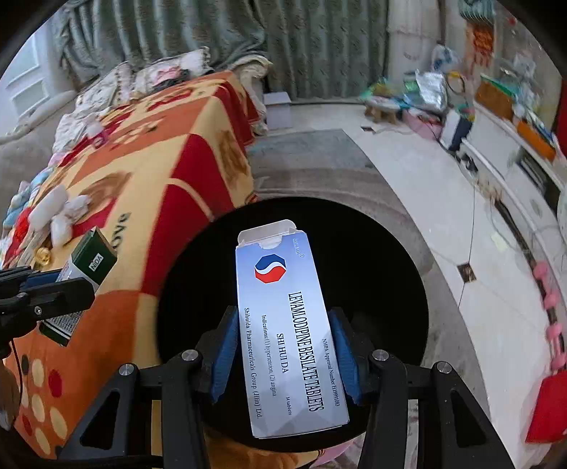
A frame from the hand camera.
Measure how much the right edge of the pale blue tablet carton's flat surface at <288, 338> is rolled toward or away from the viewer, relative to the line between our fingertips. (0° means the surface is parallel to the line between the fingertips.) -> 7 degrees toward the viewer
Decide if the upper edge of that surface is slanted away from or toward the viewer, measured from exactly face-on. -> away from the viewer
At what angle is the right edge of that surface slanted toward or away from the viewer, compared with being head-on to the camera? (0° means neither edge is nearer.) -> 6 degrees toward the viewer
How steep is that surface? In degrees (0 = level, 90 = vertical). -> 3 degrees
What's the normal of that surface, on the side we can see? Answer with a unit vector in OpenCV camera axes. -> (-0.12, -0.64, -0.76)
